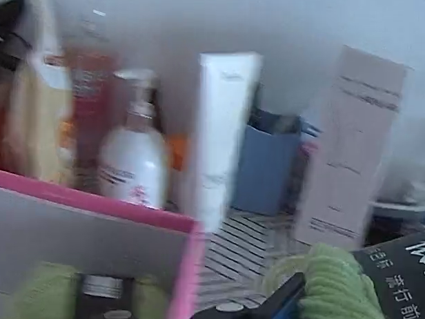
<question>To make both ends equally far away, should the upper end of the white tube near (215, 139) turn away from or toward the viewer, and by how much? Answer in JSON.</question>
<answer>{"turn": "away", "degrees": 19}</answer>
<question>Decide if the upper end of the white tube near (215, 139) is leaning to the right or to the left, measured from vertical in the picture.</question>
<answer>right</answer>
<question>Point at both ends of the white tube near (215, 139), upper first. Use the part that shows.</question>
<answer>(235, 49) and (200, 231)</answer>
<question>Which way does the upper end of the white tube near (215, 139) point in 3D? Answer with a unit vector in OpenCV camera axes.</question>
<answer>x=0.17, y=-0.92, z=-0.35</answer>
